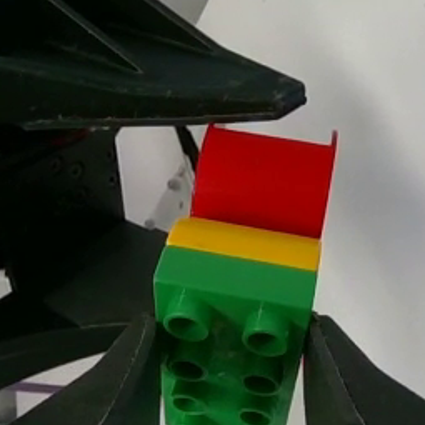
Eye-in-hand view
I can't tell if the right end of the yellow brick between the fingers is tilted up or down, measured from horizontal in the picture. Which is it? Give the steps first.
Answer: Ends: right 320,256; left 169,228
Result: down
